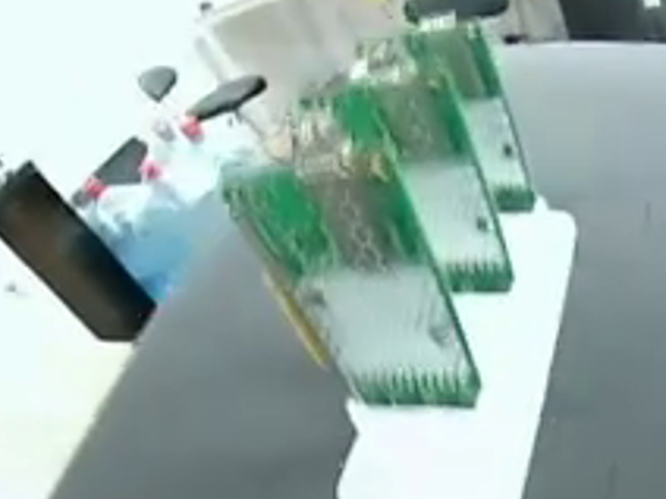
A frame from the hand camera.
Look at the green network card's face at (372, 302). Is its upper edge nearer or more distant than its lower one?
nearer
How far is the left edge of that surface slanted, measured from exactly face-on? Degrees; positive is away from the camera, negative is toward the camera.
17
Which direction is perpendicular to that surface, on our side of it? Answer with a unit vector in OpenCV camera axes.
(-0.27, 0.56, -0.78)
